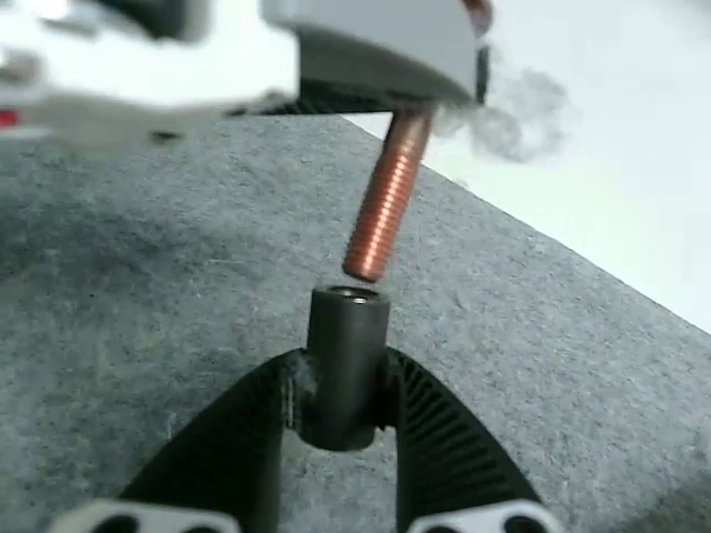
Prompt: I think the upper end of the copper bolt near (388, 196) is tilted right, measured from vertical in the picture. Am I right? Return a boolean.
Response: True

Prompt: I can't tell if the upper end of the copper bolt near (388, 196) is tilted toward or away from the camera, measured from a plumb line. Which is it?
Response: Away from the camera

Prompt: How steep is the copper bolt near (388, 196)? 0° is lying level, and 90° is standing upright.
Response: 50°

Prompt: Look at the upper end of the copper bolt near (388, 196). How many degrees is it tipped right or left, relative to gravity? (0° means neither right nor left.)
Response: 3° left

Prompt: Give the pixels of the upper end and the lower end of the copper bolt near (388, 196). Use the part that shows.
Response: (418, 107) and (360, 279)

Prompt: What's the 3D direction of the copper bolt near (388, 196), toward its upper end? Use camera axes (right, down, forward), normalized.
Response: x=0.32, y=-0.95, z=0.06

